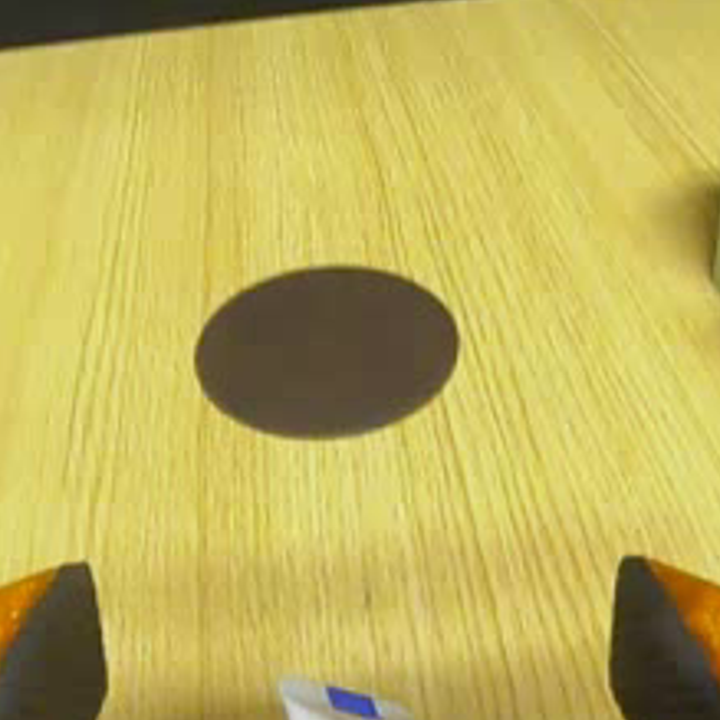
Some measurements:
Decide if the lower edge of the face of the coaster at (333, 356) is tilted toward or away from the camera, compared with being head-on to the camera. toward
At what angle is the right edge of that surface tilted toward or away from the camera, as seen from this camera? 7° toward
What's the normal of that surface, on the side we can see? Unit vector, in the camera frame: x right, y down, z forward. (-0.07, -0.68, -0.73)
